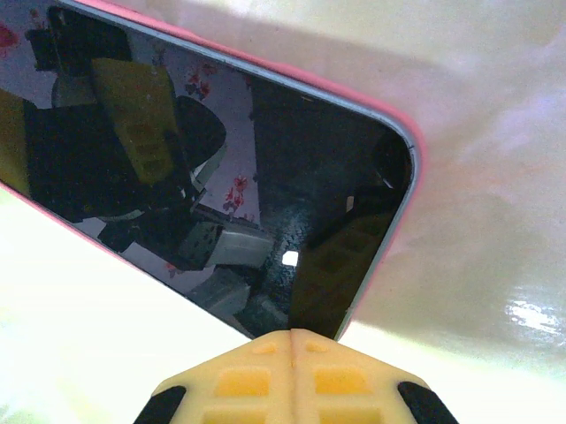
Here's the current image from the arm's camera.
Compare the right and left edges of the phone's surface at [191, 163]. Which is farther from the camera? Left.
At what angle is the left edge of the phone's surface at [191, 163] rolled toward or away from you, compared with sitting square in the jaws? 19° away.
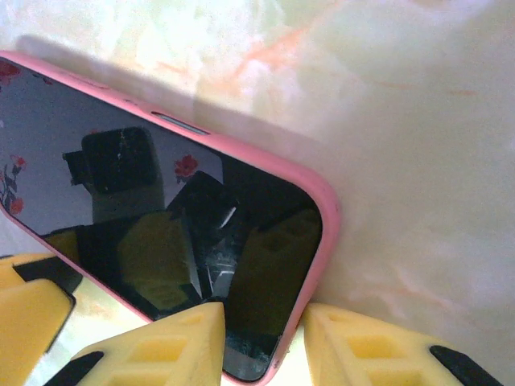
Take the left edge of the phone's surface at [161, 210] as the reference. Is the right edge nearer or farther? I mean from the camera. Nearer.
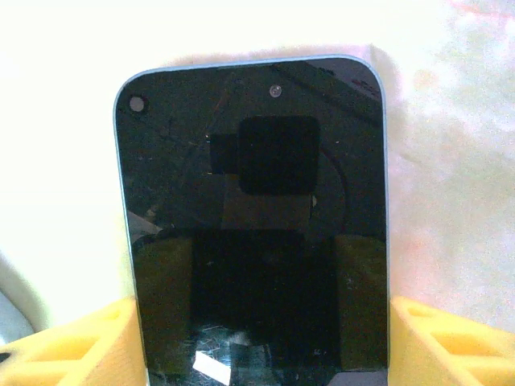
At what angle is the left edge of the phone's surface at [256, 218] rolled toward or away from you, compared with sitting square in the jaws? 0°.
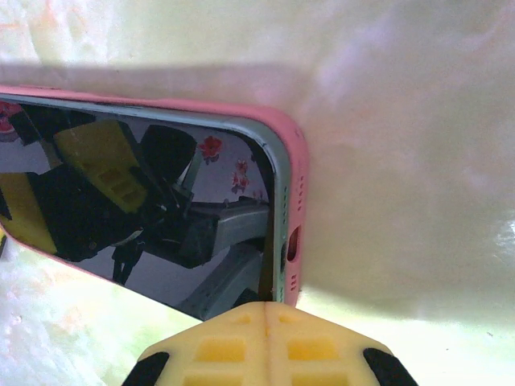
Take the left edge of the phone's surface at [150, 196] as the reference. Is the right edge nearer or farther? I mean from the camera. Nearer.
